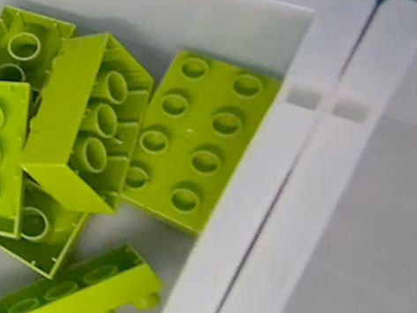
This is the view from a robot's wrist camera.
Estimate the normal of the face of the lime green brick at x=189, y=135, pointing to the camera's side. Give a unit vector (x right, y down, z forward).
x=0.05, y=-0.21, z=-0.98

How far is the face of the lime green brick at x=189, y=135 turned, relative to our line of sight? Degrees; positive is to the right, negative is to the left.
2

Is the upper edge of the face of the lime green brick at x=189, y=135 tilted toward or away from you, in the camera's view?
away

